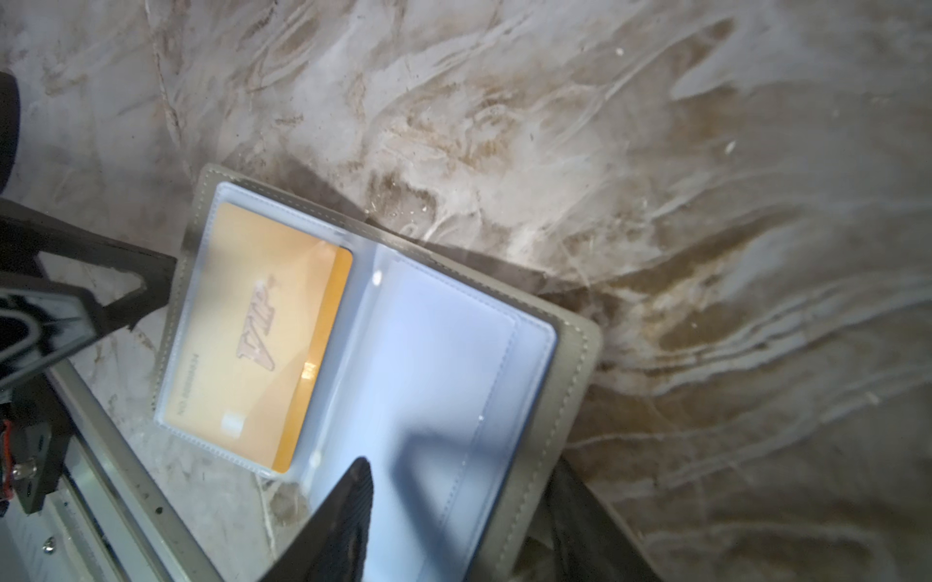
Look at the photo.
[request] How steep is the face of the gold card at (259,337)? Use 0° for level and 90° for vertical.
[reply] 15 deg
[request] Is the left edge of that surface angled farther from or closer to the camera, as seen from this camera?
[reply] farther from the camera
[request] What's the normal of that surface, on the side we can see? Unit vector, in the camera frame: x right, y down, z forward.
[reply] (-0.14, 0.06, -0.99)
